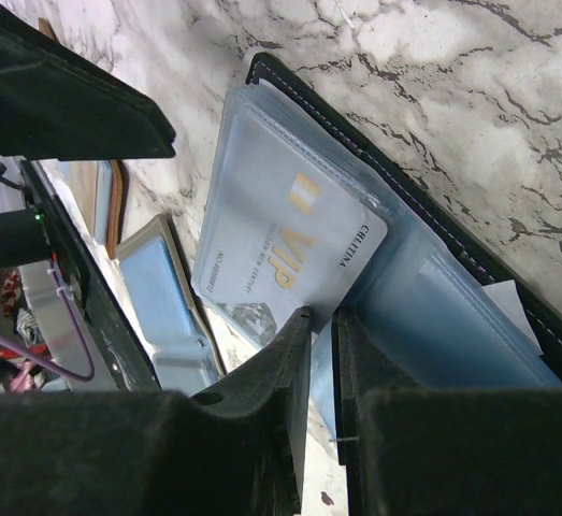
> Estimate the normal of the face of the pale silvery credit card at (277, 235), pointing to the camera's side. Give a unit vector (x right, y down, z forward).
(-0.66, 0.40, -0.63)
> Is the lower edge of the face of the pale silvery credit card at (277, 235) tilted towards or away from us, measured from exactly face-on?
Away from us.
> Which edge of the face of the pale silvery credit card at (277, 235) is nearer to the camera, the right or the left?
The right edge.
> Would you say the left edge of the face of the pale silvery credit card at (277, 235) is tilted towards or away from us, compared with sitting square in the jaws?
Away from us.
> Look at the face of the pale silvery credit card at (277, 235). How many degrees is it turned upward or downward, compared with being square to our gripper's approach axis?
21° upward.
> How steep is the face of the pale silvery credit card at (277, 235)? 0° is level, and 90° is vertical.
12°.
